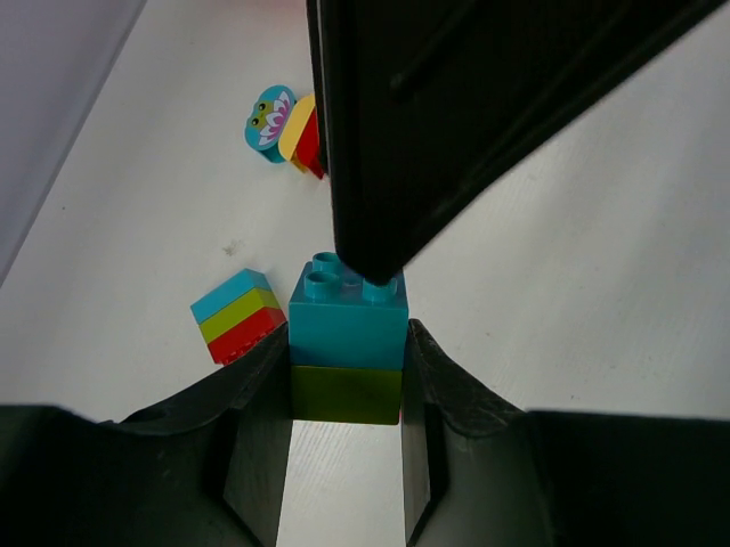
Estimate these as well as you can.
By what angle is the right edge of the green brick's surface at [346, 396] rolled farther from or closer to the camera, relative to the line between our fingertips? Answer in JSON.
{"direction": "none", "degrees": 0}

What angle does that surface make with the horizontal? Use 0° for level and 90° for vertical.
36°

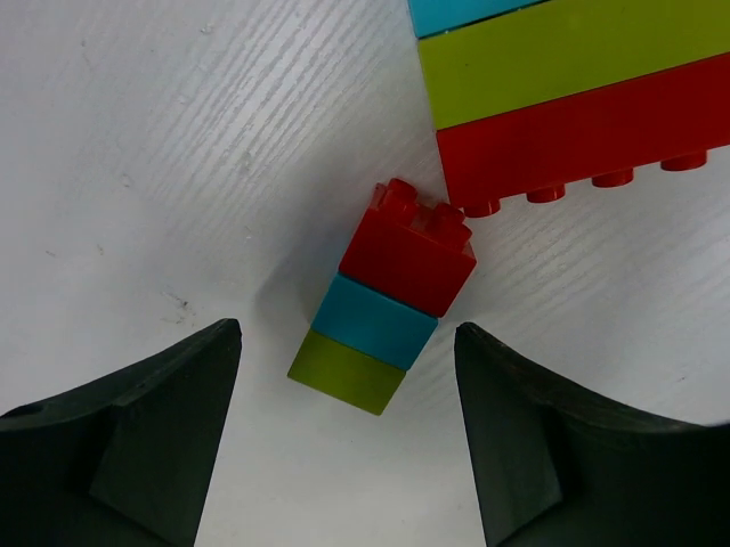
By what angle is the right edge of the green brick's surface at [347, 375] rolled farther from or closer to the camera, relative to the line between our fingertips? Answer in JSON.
{"direction": "closer", "degrees": 6}

